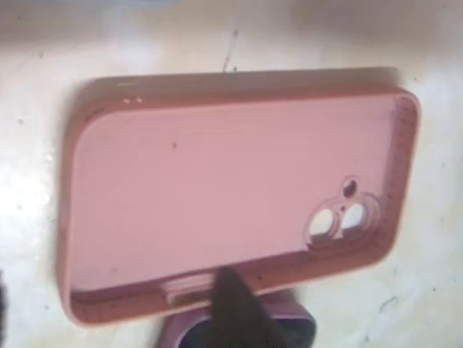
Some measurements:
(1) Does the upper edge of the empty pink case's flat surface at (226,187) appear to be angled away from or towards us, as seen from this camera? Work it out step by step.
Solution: Normal (right, down, forward): [0.55, 0.45, -0.70]
Result: Towards.
